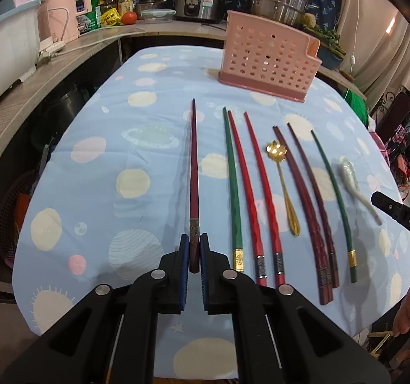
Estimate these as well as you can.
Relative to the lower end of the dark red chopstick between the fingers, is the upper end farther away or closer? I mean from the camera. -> farther away
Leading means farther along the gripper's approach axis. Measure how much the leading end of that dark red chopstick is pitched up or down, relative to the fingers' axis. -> up by 36°
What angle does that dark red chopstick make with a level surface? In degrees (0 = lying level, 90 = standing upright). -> 9°
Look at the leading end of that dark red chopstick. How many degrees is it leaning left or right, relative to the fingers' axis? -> 0°
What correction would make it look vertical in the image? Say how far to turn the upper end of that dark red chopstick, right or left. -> 0°
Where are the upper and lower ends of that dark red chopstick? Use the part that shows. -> (x=193, y=98) and (x=194, y=273)
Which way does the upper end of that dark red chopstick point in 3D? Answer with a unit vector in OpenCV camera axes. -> x=-0.04, y=-0.78, z=0.62
